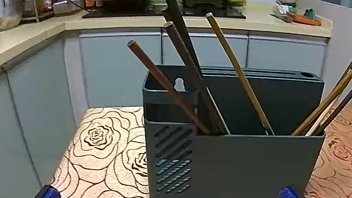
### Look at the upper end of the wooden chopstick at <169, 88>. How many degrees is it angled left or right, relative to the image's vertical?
40° left

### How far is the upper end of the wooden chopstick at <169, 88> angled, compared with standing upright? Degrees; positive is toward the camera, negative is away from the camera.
18

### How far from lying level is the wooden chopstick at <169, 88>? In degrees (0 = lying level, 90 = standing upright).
54°

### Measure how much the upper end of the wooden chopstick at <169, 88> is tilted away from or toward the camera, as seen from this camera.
35° toward

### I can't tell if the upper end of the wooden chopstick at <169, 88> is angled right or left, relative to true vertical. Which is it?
left

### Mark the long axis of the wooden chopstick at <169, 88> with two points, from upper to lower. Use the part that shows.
<129, 41> and <208, 135>

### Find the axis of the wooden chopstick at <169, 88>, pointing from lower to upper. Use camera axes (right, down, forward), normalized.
x=-0.52, y=-0.62, z=-0.59

